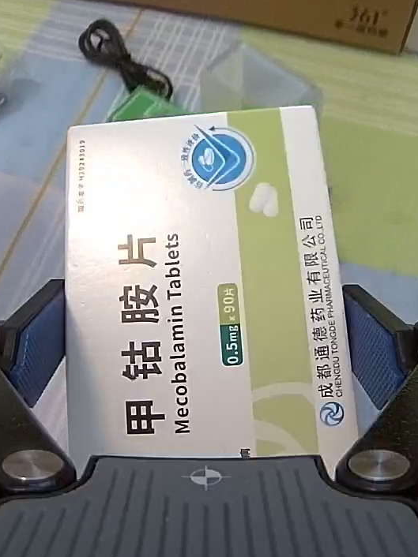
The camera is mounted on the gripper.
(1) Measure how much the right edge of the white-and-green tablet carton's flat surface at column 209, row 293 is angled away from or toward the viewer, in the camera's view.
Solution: Toward by 3°.
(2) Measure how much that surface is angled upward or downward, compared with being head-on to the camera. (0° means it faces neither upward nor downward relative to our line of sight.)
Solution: Up by 11°.
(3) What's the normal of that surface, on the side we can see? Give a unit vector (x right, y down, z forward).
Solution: [-0.06, -0.22, -0.97]
